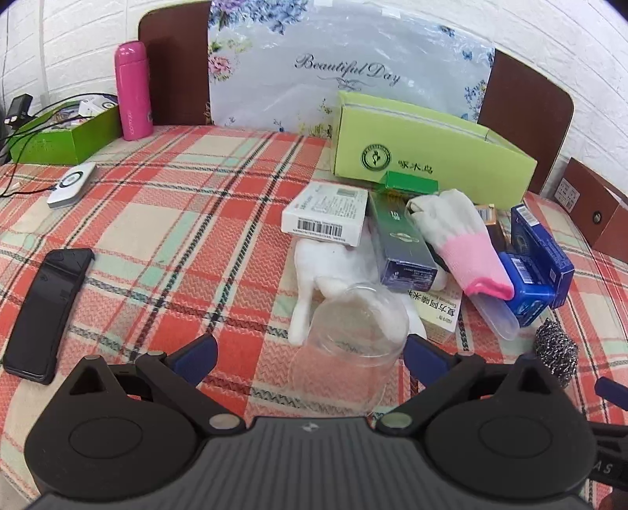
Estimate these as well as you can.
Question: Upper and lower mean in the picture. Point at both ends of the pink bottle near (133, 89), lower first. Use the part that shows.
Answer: (138, 138) and (131, 41)

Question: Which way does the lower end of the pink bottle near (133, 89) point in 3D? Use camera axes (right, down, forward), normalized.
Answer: [-0.10, 0.77, 0.63]

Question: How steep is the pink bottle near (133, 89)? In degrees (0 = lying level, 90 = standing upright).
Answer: 84 degrees

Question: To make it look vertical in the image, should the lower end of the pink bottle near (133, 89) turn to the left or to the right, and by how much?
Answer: Turn it left by 4 degrees

